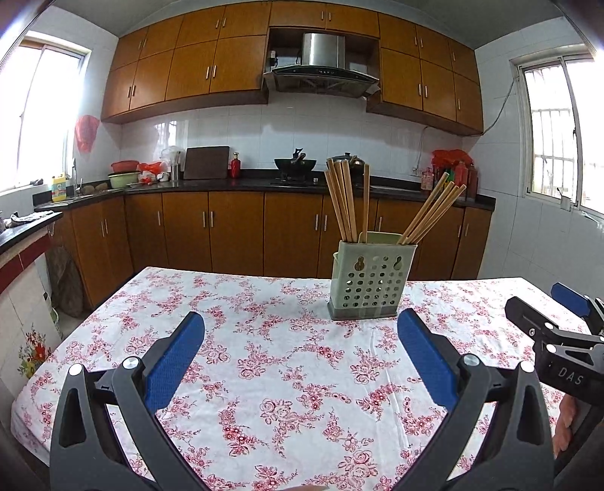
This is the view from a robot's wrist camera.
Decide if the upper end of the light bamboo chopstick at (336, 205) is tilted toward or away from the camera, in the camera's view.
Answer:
toward
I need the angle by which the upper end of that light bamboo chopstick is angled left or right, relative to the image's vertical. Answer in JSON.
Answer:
{"direction": "left", "degrees": 14}
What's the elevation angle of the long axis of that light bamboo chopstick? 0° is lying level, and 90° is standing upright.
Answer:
62°
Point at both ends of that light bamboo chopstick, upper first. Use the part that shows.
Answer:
(326, 170) and (344, 241)
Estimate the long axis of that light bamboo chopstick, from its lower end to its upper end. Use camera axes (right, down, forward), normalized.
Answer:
x=-0.29, y=-0.76, z=-0.58
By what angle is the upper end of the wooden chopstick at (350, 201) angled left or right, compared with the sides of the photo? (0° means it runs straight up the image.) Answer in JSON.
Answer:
{"direction": "left", "degrees": 7}
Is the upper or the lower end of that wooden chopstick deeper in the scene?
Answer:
lower
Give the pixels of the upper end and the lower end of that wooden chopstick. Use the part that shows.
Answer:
(344, 160) and (355, 242)
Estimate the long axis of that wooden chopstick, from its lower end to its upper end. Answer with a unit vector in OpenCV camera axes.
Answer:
x=-0.22, y=-0.75, z=-0.63
